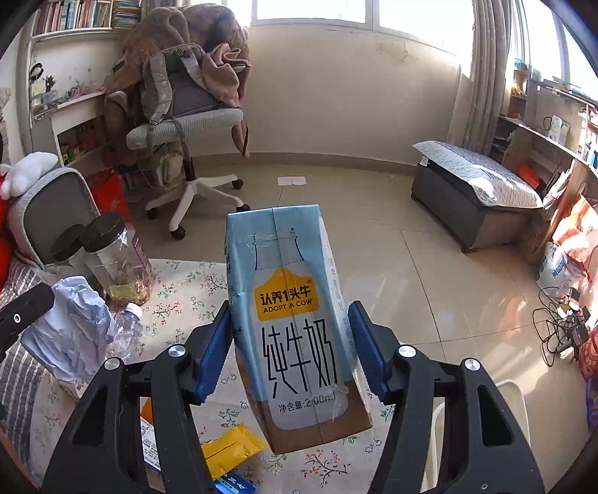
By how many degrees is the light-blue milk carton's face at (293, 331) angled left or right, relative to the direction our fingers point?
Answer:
right by 5°
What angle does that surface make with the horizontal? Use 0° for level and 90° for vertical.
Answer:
29°
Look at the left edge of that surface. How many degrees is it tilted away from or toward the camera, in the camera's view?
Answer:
toward by 4°
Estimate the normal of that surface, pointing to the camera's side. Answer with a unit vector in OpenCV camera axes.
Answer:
[0.10, -0.36, -0.93]
